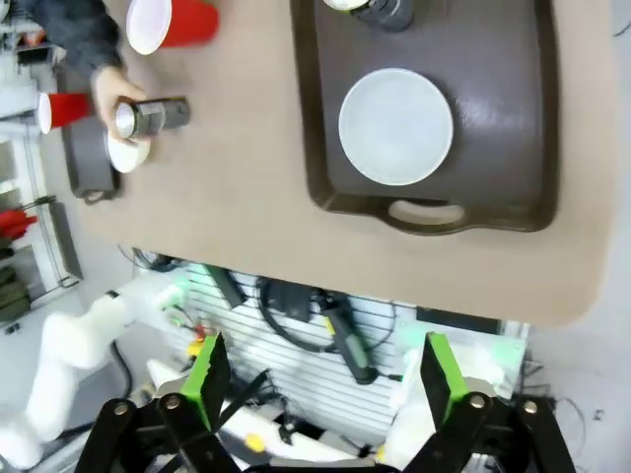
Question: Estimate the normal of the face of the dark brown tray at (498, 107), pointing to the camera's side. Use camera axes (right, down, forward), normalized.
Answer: x=-0.50, y=0.34, z=-0.80

